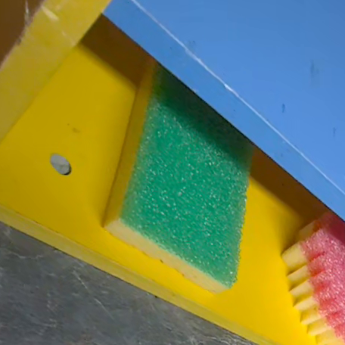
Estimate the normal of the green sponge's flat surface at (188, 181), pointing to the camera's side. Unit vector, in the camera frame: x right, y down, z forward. x=0.56, y=-0.44, z=-0.71
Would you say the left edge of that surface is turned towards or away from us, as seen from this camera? Towards
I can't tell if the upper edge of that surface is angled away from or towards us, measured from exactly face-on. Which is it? Away
